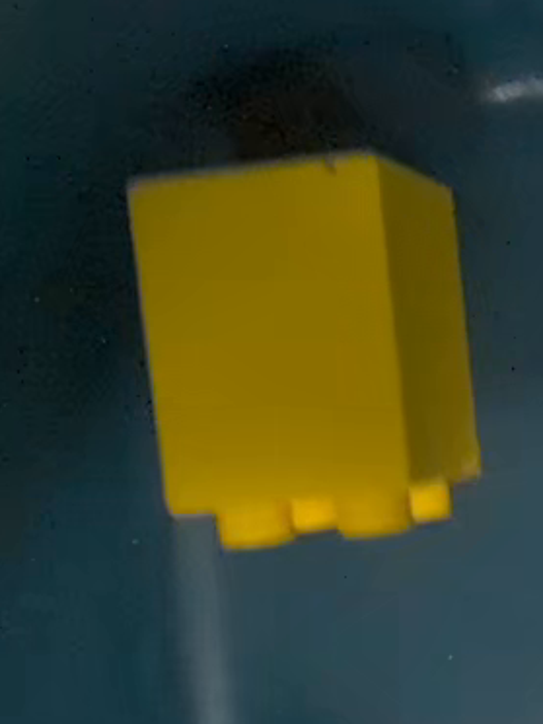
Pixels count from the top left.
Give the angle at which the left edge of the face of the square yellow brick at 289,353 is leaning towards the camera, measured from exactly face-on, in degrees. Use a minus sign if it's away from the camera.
-23
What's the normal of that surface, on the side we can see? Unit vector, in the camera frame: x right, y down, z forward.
[-0.41, 0.04, -0.91]
